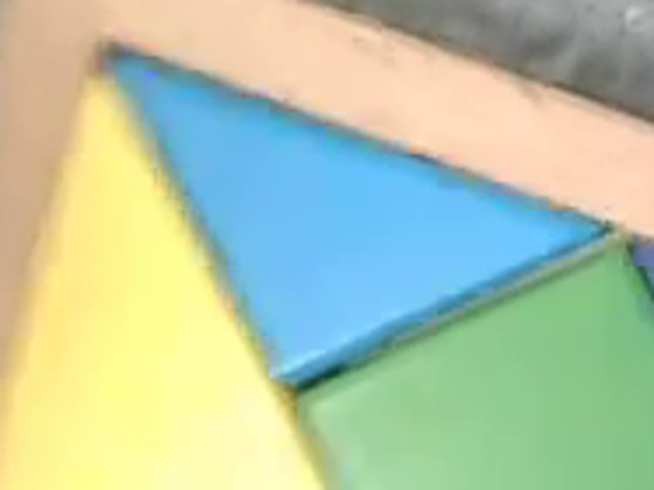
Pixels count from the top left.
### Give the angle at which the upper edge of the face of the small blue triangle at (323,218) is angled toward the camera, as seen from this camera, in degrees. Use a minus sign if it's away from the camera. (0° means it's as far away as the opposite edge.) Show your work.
Normal (right, down, forward): x=-0.36, y=0.09, z=-0.93
Result: 5

